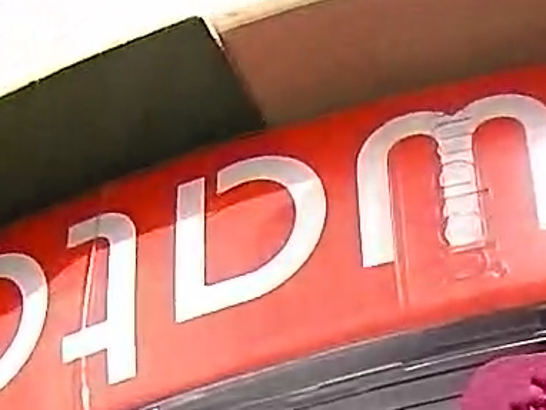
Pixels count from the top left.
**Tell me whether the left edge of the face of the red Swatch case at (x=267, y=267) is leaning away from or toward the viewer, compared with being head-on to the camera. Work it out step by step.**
Normal (right, down, forward): (-0.33, -0.50, -0.80)
Result: Away from the viewer

